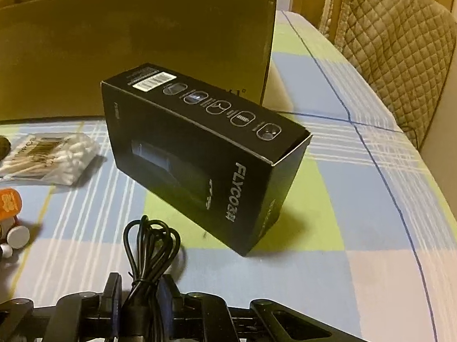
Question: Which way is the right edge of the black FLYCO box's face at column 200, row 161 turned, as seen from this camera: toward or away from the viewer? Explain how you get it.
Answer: Normal (right, down, forward): (-0.57, 0.49, -0.66)
Result: Toward

